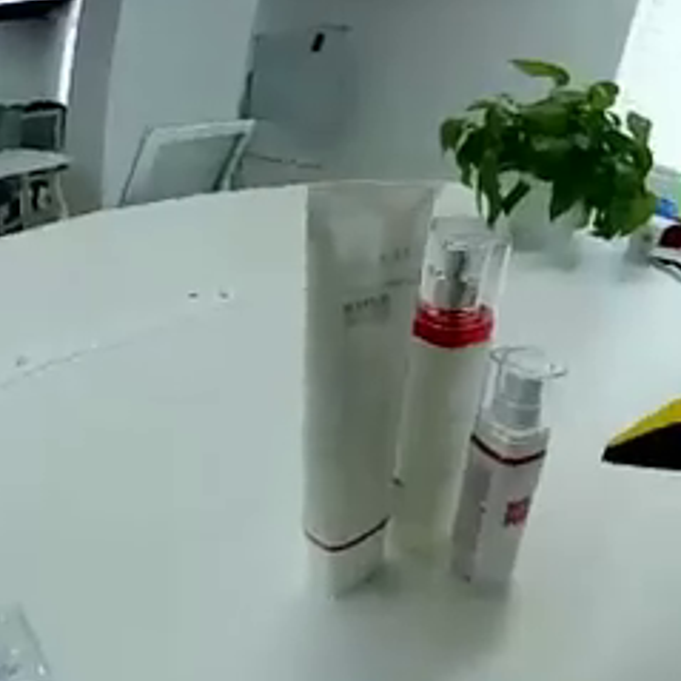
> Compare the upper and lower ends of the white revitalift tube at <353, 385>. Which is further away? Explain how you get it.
Ends: upper <371, 181>; lower <350, 591>
Axis, lower to upper (right, down, forward): x=0.03, y=-0.92, z=-0.38
Result: the lower end
